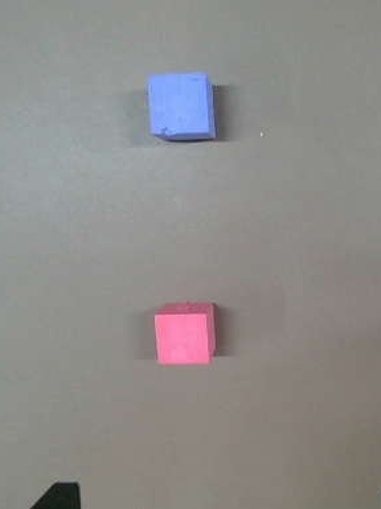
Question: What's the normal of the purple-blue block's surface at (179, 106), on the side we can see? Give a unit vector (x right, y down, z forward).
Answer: [-0.17, 0.12, -0.98]

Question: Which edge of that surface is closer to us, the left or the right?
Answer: Right

